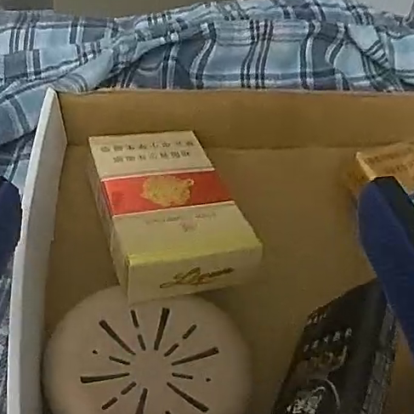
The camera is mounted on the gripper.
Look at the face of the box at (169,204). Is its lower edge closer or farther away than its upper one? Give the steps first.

Normal (right, down, forward): (0.12, -0.75, -0.65)
Result: closer

